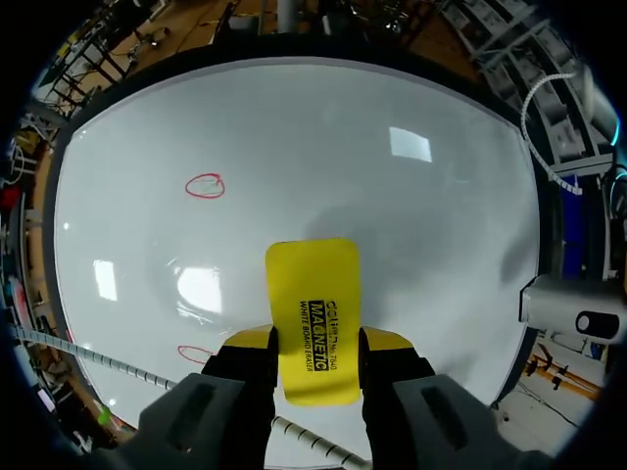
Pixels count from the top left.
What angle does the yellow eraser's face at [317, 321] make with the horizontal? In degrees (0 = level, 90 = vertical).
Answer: 8 degrees
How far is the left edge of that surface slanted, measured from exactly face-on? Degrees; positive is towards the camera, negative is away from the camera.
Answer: -3
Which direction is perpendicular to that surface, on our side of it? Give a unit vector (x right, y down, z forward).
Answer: (-0.06, -0.03, -1.00)
